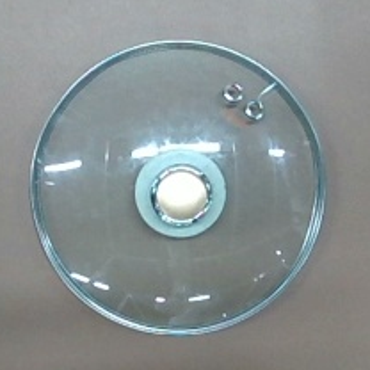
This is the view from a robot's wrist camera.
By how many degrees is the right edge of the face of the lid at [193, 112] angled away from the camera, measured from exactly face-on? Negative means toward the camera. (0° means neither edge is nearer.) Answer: 4
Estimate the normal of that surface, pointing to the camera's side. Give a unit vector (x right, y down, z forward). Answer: [0.06, 0.07, -1.00]
